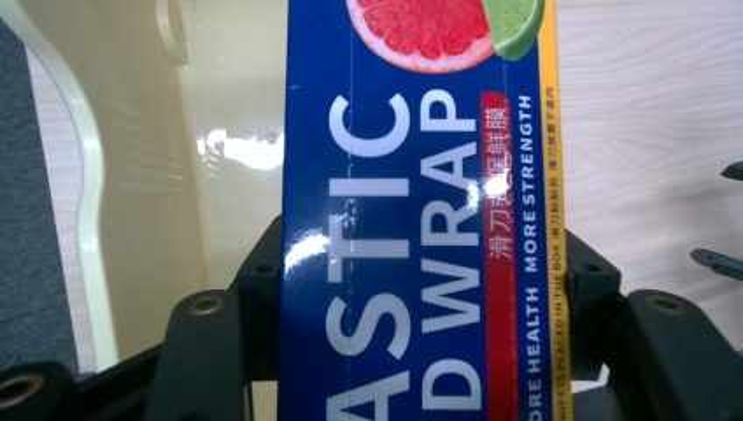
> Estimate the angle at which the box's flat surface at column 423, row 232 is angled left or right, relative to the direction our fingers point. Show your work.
Normal (right, down, forward): (0.03, -0.07, -1.00)
Fingers: (0.00, -0.32, 0.95)
Result: Right by 2 degrees
